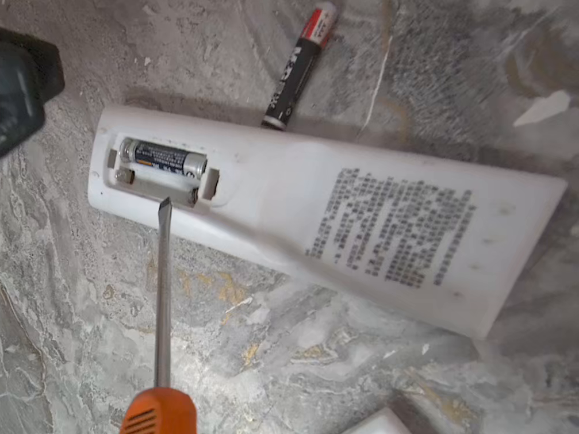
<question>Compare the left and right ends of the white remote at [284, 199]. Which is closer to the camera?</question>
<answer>the right end</answer>
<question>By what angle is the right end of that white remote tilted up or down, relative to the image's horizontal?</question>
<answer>17 deg down</answer>
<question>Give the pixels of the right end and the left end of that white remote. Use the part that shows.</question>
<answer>[525, 271] and [93, 141]</answer>
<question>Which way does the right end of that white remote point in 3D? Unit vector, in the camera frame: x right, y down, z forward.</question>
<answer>x=0.92, y=0.32, z=-0.23</answer>
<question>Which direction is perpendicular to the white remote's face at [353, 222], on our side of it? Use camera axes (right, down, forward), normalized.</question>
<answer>x=-0.20, y=-0.11, z=-0.97</answer>
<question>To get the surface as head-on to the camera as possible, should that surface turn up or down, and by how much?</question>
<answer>turn it 5 deg down</answer>
